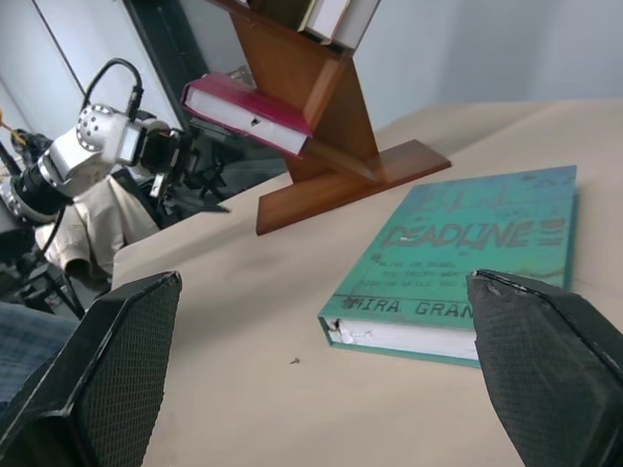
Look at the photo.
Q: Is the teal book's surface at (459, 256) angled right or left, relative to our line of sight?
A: Left.
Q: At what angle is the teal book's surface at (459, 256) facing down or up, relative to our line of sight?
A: Up by 58°.
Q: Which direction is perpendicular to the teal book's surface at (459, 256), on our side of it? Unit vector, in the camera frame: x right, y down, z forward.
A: (-0.35, -0.86, -0.38)
